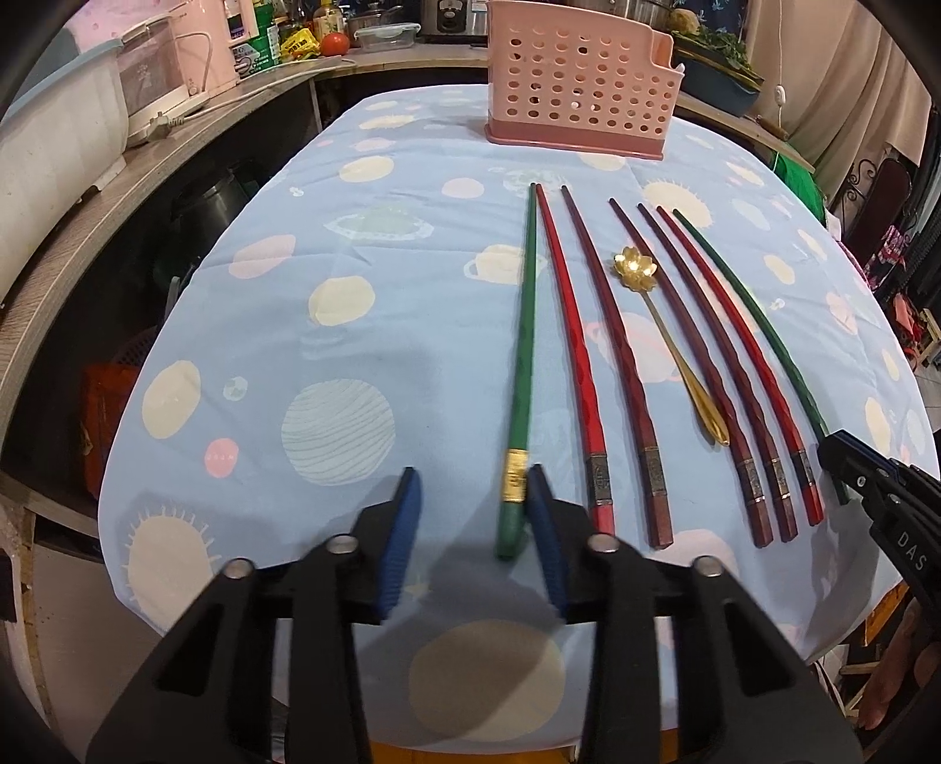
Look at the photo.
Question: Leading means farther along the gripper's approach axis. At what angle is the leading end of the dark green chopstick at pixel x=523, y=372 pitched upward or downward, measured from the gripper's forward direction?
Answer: 44 degrees up

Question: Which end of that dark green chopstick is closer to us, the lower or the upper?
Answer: lower

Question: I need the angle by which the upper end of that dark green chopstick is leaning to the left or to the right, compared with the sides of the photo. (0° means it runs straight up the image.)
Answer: 4 degrees right

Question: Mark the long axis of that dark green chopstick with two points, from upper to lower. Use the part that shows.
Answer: x=531, y=184 and x=506, y=559

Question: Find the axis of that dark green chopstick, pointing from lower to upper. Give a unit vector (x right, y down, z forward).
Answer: [0.14, -0.85, 0.51]

